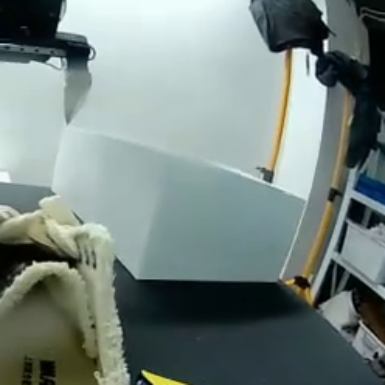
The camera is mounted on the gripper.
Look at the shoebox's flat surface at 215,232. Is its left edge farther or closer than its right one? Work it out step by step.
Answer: Normal (right, down, forward): (0.59, 0.29, -0.75)
Result: closer
